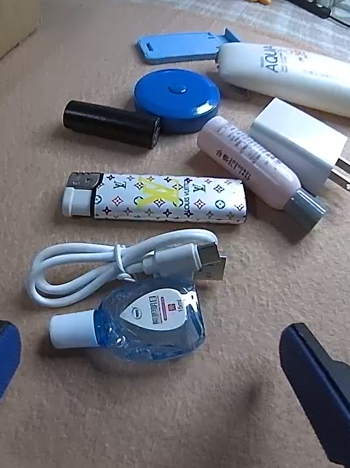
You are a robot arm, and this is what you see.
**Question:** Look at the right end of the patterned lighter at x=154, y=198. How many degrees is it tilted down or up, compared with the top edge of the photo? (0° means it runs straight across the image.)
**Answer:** Down by 3°

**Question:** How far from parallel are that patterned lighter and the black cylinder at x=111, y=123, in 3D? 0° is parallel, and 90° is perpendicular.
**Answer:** 15°

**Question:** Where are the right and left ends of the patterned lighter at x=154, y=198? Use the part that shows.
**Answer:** x=247, y=204 and x=62, y=194

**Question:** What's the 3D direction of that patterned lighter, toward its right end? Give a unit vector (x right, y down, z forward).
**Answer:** x=1.00, y=0.06, z=0.05

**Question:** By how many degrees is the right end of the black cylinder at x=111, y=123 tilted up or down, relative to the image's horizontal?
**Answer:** Down by 12°

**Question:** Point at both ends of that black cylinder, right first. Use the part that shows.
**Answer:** x=159, y=134 and x=63, y=113

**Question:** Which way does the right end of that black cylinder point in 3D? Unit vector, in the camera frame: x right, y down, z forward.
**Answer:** x=0.96, y=0.28, z=-0.07

